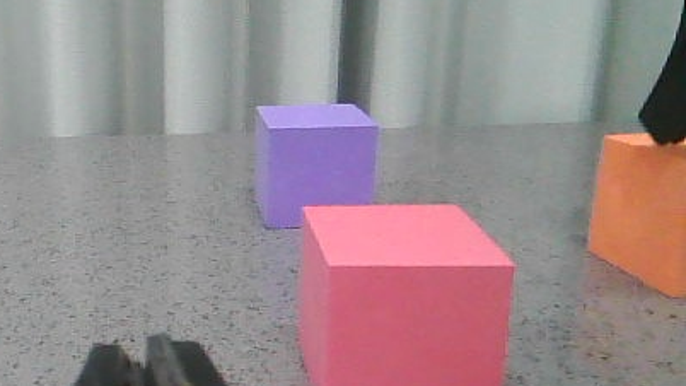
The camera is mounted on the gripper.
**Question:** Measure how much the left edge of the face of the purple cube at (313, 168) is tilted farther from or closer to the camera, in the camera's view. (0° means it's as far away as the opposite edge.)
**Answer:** closer by 11°

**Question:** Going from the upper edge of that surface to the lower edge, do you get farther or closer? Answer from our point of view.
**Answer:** farther

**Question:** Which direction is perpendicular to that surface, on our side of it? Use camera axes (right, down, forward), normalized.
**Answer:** [0.22, 0.31, -0.92]

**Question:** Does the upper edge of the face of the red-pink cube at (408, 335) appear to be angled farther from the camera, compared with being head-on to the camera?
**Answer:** no

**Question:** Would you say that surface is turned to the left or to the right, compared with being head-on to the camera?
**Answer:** right

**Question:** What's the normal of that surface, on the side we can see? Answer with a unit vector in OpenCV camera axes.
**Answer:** [0.16, 0.31, -0.94]

